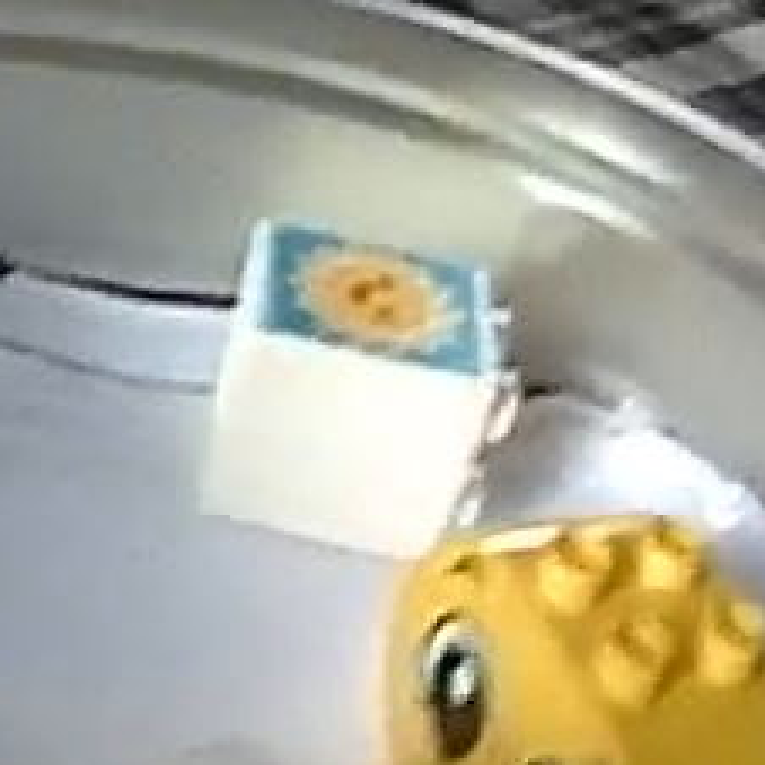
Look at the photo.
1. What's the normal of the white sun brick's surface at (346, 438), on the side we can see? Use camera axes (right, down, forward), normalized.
x=0.00, y=0.50, z=-0.87
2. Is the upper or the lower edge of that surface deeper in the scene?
the lower edge
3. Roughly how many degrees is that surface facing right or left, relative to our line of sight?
1 deg left
